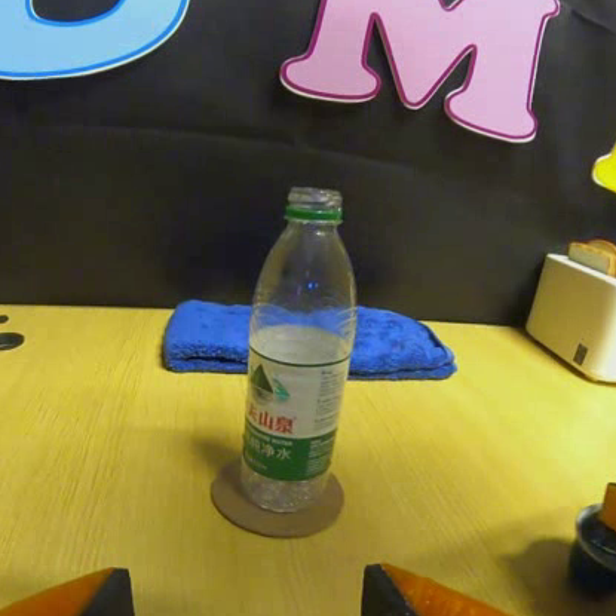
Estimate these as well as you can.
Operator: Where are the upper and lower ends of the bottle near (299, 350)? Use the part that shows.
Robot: (318, 188) and (277, 511)
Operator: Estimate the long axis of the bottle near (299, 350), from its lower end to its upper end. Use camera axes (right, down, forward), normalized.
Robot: x=0.11, y=-0.97, z=-0.23
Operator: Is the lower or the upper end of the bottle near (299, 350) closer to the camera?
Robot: The upper end
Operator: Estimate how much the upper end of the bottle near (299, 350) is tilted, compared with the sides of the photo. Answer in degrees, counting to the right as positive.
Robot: 7
